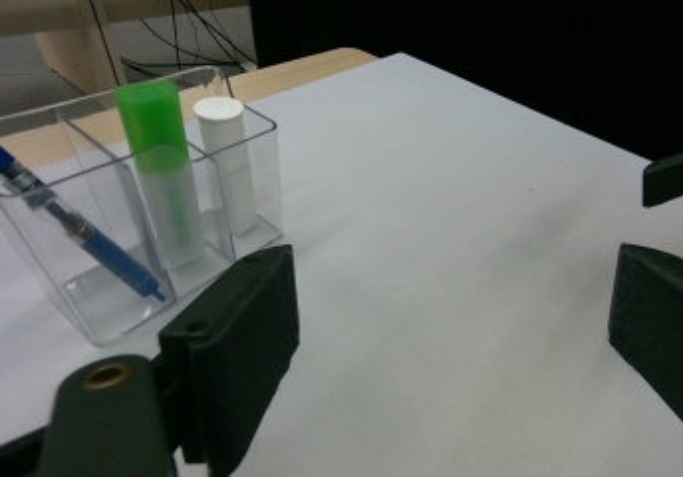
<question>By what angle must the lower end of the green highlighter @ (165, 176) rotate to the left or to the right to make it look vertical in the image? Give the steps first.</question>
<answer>Ends: lower (187, 265); upper (142, 79)
Result: turn it left by 14 deg</answer>
